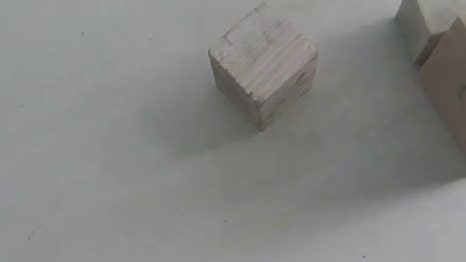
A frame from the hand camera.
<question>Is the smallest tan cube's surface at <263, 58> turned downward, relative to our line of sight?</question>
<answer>no</answer>
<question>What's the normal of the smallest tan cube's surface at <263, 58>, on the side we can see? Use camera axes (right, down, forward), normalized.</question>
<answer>(-0.06, -0.32, -0.95)</answer>
